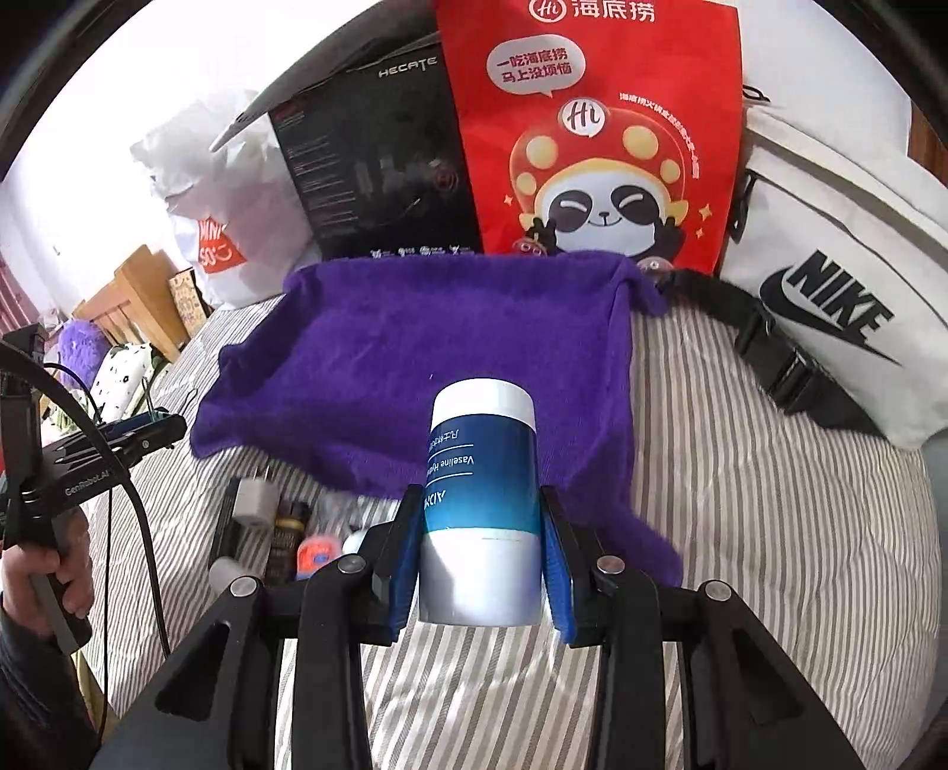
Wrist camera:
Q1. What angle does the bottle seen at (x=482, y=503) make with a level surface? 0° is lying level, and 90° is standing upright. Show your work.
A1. Ends: upper (x=483, y=379); lower (x=481, y=626)
Axis, lower to upper (right, down, forward): [0.02, -0.85, 0.52]
Up: [-0.18, -0.64, -0.74]
Result: 9°

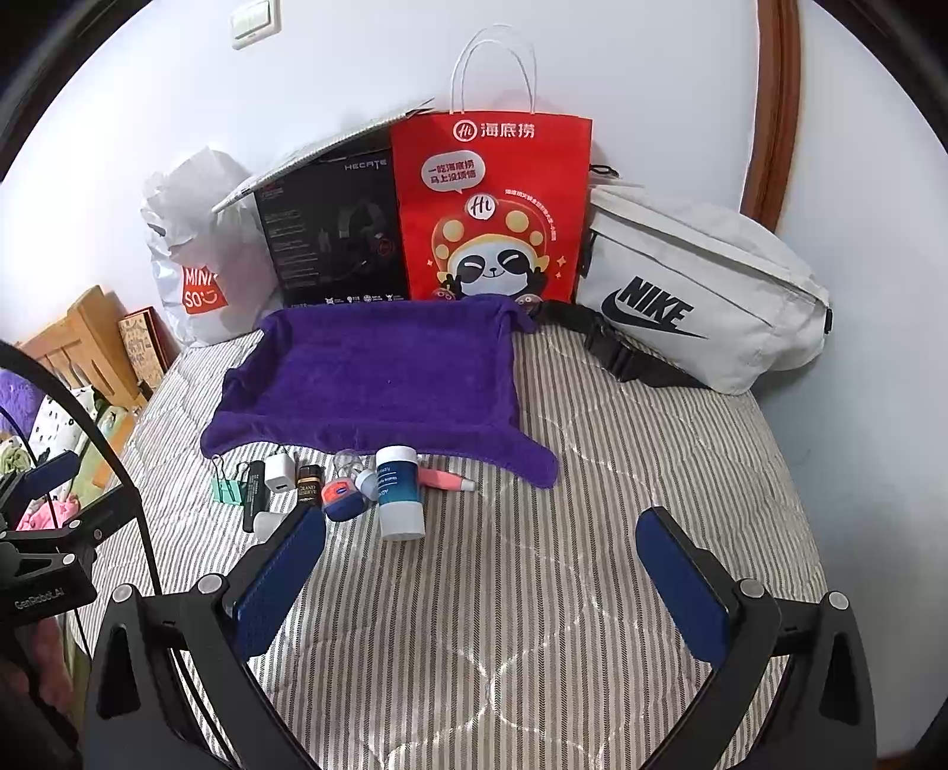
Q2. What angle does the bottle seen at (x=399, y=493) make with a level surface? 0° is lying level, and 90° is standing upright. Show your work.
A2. Ends: upper (x=398, y=446); lower (x=401, y=540)
Axis, lower to upper (right, down, forward): [-0.10, -0.84, 0.54]
Up: [-0.03, -0.71, -0.71]
Result: 13°

